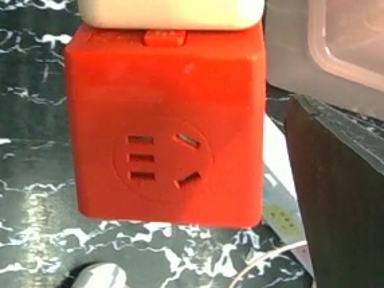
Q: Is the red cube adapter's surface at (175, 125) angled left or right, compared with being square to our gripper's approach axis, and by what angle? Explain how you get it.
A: Normal (right, down, forward): (-0.07, 0.47, -0.88)
Fingers: (-0.06, -0.88, 0.48)
Result: 11 degrees left
